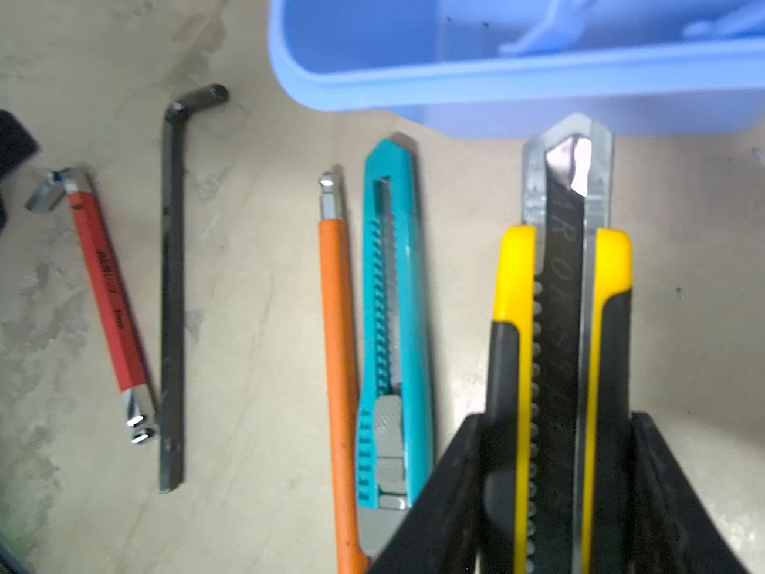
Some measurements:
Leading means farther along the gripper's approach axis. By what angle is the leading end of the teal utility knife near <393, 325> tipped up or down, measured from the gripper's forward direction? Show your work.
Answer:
Ends: upper <393, 140>; lower <394, 550>
Axis, lower to upper (right, down, forward): [-0.03, -1.00, 0.04]
Fingers: [0.33, -0.58, 0.75]
Result: 53° up.
